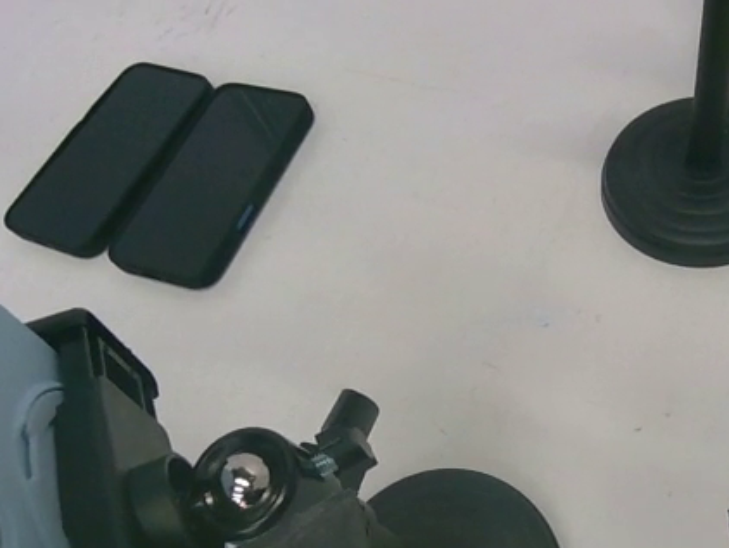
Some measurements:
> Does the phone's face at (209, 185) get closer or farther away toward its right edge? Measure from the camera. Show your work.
Normal (right, down, forward): x=-0.34, y=-0.56, z=-0.76
Result: closer
